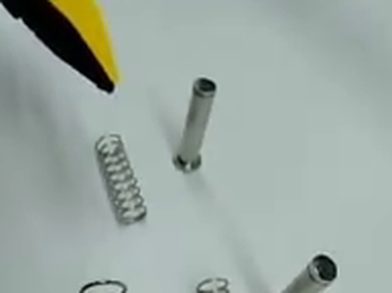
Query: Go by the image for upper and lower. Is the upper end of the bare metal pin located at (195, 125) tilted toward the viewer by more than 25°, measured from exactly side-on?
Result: Yes.
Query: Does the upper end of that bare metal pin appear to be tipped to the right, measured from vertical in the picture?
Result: Yes.
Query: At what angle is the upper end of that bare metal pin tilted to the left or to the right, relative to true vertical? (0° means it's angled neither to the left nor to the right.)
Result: 0°.
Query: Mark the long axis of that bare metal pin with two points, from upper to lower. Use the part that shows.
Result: (206, 78) and (184, 171)
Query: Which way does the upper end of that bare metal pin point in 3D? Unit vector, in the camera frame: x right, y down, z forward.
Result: (0.17, -0.63, -0.76)
